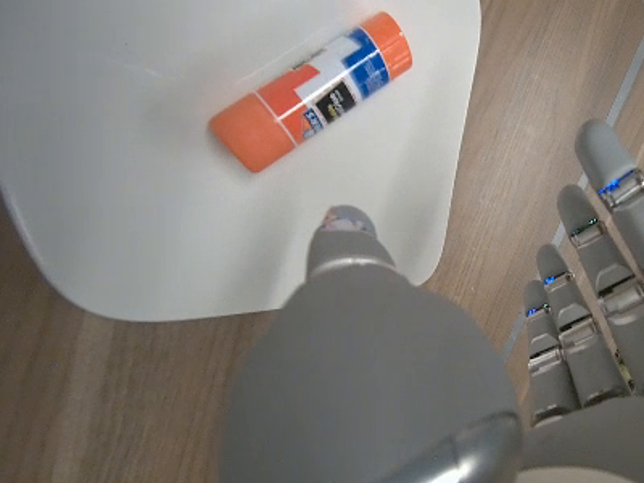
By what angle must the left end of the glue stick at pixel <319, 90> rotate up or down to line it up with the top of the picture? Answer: Turn it 36° up
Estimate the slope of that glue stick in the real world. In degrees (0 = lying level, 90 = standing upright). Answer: 2°
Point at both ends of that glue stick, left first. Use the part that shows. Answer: <232, 152> and <401, 31>
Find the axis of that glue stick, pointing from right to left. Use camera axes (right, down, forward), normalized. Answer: x=-0.75, y=0.66, z=0.03
